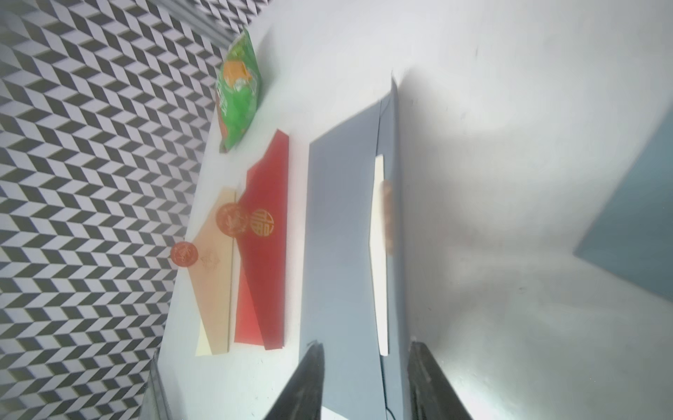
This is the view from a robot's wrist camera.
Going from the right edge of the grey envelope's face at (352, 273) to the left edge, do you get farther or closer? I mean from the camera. farther
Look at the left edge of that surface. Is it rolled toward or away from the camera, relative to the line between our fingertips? away from the camera
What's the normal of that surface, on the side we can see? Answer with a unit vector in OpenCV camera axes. [-0.72, -0.20, -0.66]
